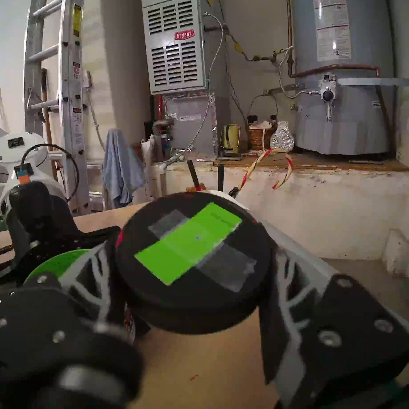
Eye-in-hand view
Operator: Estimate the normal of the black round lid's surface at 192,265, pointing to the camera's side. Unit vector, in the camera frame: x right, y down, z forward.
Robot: [0.02, -0.77, -0.63]
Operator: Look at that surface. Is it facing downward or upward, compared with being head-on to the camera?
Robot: Up.
